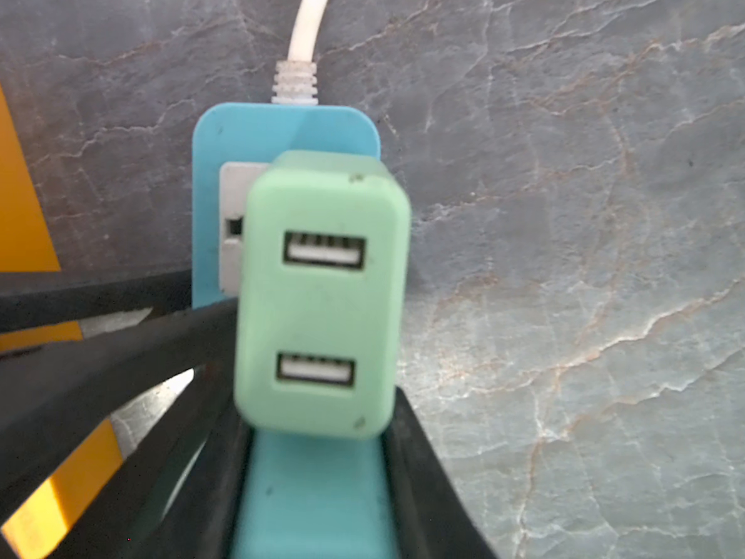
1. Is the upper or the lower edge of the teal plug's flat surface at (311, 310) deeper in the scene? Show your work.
Normal (right, down, forward): [0.09, 0.34, -0.94]
Result: lower
